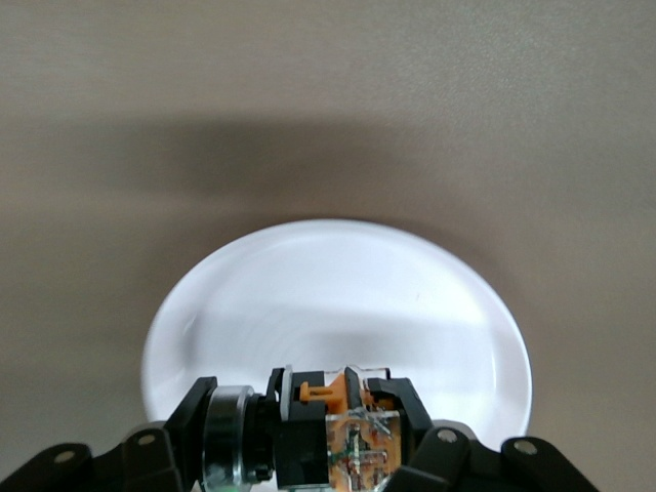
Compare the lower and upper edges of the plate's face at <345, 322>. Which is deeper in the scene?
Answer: lower
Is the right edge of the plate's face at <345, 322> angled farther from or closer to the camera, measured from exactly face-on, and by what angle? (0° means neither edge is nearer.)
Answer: 3° closer
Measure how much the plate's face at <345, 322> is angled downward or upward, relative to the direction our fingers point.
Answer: 14° down
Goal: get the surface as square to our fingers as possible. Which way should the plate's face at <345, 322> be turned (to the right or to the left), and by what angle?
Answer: turn it 5° right
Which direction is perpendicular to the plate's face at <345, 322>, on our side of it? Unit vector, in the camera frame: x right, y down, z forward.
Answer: [-0.08, 0.35, -0.93]
